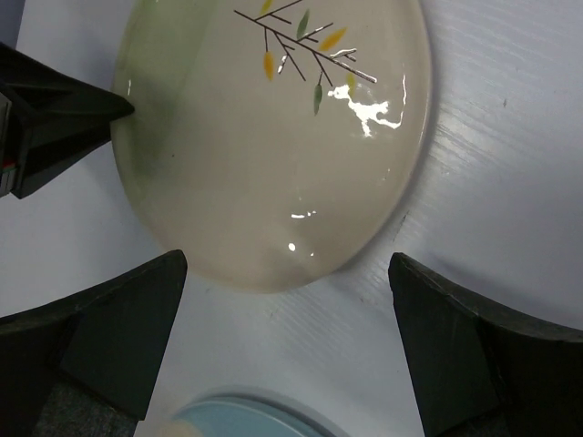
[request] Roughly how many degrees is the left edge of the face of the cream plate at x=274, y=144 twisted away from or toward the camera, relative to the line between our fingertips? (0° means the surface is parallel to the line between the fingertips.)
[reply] away from the camera by 27°
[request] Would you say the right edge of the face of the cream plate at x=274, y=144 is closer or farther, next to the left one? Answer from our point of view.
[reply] closer
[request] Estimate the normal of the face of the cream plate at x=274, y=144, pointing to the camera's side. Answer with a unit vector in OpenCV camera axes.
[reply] (-0.48, 0.10, -0.87)
